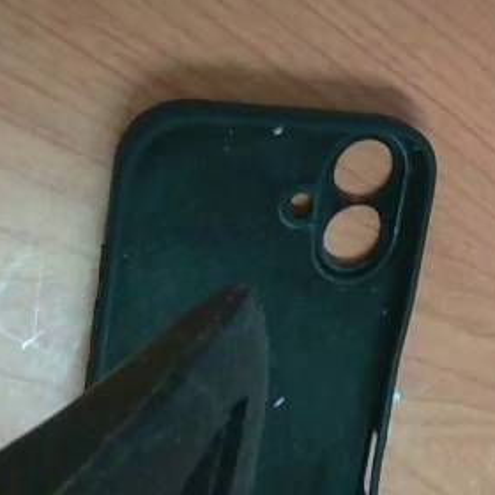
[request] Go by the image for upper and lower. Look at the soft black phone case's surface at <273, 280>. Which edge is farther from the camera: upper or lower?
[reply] lower
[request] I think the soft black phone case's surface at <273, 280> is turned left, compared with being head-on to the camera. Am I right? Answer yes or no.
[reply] no
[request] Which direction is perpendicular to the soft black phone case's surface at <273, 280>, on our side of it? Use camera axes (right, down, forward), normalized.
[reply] x=0.28, y=0.42, z=-0.86
